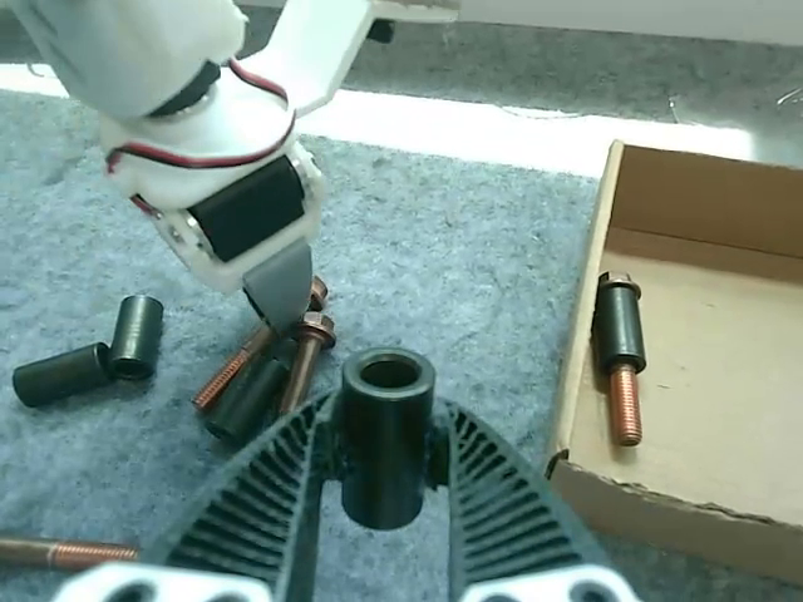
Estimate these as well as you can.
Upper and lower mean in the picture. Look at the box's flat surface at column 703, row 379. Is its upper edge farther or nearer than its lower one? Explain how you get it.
Normal (right, down, forward): [-0.07, -0.61, -0.79]
Result: farther
